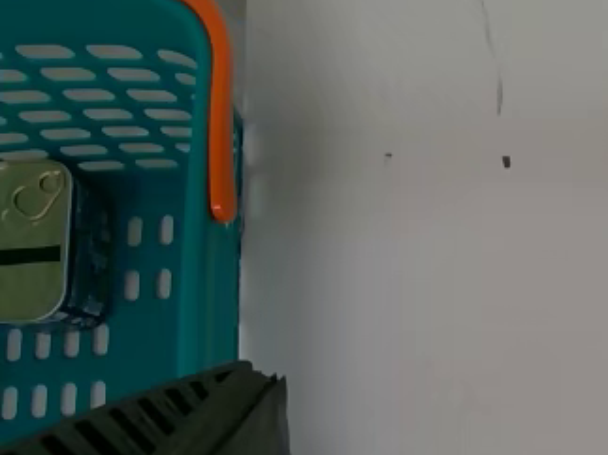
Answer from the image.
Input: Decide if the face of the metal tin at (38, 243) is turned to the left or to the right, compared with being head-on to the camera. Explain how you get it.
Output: Normal (right, down, forward): x=-0.31, y=-0.32, z=-0.89
Result: left
